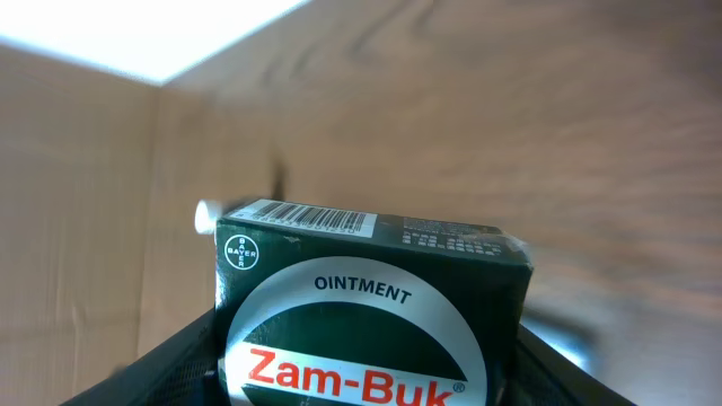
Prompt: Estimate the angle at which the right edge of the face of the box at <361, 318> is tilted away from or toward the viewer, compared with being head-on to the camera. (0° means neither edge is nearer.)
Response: 6° toward

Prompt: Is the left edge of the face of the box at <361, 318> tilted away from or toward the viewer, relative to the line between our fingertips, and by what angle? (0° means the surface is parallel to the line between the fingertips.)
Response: 6° away

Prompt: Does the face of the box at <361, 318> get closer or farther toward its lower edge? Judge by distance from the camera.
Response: farther

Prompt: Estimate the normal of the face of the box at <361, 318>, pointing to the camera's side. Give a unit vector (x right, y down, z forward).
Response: x=-0.10, y=0.14, z=-0.98

